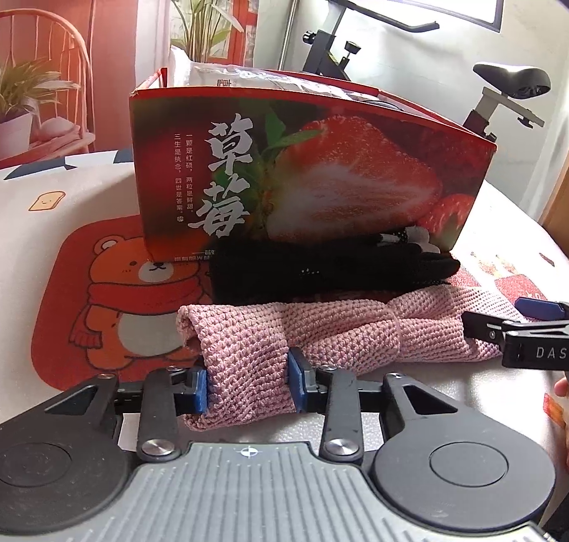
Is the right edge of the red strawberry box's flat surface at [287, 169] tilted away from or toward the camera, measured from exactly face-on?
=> away from the camera
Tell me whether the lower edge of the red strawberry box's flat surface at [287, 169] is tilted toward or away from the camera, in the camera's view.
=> away from the camera
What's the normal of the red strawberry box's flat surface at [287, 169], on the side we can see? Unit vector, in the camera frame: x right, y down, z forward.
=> [0.25, 0.65, -0.72]
